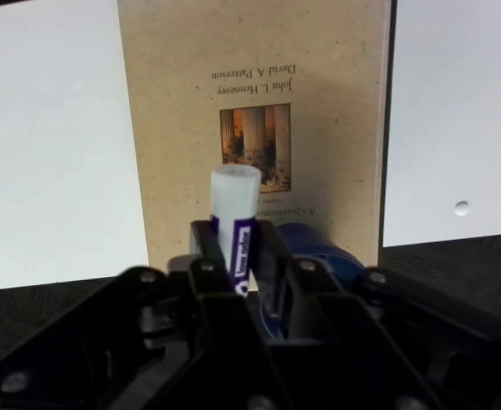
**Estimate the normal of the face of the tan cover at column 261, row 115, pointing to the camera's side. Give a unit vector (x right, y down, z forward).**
[0.12, 0.30, -0.95]

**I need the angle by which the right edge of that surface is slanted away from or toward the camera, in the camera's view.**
away from the camera by 8°

